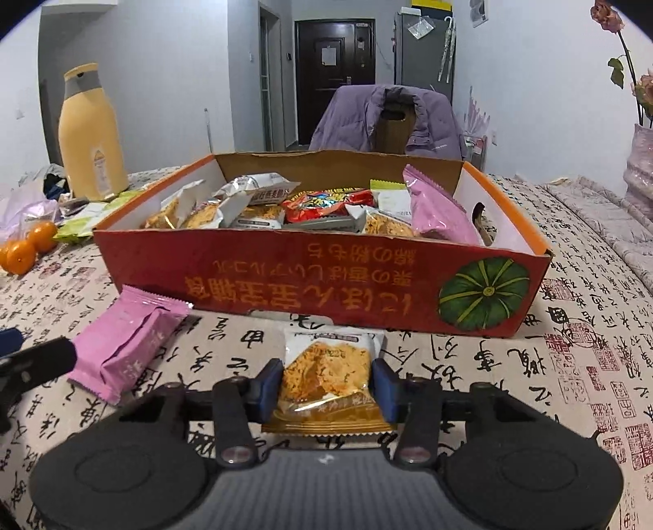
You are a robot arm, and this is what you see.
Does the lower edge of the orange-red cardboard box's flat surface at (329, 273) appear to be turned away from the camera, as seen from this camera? Yes
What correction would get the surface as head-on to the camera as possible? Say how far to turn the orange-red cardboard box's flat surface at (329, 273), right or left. Turn it 10 degrees right
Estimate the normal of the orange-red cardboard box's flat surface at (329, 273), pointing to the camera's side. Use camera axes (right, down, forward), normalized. [-0.15, 0.58, -0.80]
